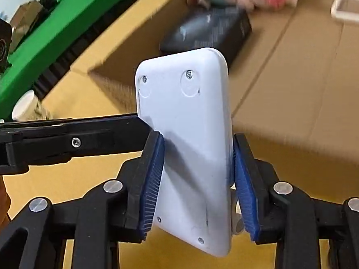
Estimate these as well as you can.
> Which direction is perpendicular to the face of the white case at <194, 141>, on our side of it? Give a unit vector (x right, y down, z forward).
x=-0.70, y=0.24, z=-0.67
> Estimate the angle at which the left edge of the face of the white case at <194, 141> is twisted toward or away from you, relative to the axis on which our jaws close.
Away from me by 41 deg.
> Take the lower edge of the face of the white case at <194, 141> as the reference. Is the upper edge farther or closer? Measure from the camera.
Closer.
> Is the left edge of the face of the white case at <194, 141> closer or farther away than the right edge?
Farther away.
